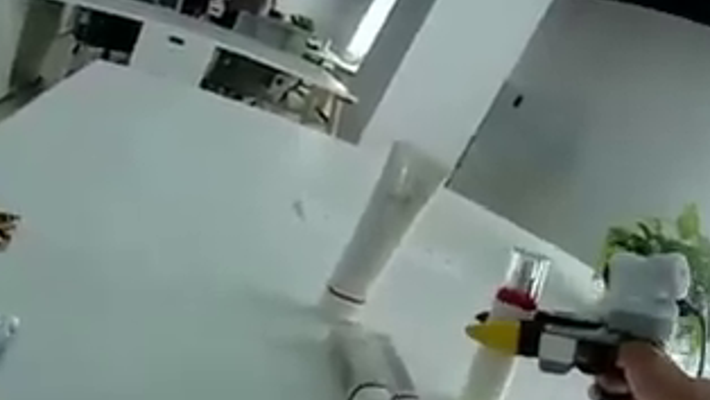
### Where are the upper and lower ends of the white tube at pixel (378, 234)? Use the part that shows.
(424, 153) and (331, 315)

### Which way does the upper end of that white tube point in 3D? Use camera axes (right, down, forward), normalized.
[0.45, -0.85, -0.25]

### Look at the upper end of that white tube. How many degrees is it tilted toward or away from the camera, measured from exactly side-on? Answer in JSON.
{"direction": "toward", "degrees": 18}

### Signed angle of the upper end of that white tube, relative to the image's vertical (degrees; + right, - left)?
30

